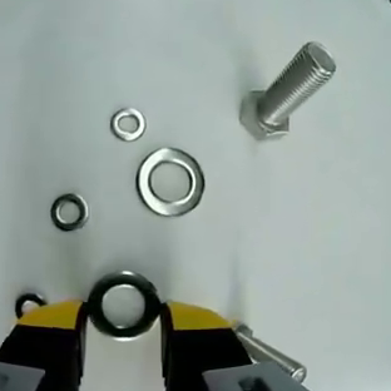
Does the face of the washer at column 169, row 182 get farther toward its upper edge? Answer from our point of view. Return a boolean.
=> true
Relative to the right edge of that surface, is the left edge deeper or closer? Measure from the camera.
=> closer
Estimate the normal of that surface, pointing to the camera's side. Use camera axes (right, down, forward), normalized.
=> [0.28, -0.20, -0.94]
